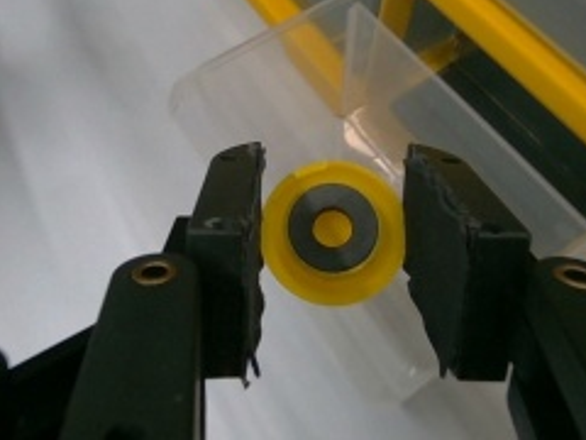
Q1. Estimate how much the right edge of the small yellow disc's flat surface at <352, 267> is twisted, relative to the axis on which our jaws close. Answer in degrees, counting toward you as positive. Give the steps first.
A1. Normal (right, down, forward): x=0.01, y=-0.06, z=-1.00
Line between the fingertips: x=1.00, y=0.00, z=0.03
Result: 1

